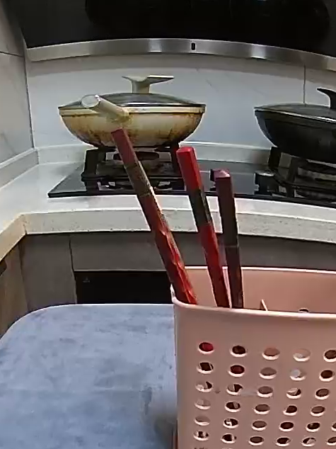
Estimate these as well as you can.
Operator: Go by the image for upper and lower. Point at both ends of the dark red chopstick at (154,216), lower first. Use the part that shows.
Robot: (189,306) and (116,128)
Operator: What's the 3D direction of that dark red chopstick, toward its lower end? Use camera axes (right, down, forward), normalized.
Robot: [0.33, 0.89, 0.31]
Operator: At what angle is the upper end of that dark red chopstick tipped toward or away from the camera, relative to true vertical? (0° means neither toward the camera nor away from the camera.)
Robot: Toward the camera by 2°
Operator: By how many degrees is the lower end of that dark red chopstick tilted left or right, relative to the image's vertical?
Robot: Right by 22°
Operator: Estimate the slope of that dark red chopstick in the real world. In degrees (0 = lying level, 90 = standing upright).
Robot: 71°
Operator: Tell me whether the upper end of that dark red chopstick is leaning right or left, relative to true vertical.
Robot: Left
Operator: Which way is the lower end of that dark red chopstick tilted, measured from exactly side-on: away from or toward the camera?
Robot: Away from the camera
